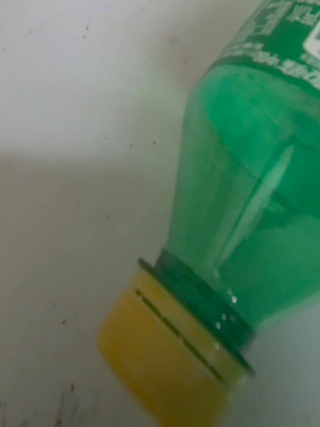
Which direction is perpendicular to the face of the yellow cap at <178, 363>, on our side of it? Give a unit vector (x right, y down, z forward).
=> (-0.22, -0.06, -0.97)
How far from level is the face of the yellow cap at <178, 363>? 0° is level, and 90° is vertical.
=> 17 degrees.
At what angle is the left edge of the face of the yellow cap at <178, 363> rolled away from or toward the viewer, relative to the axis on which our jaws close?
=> 14 degrees away from the viewer.
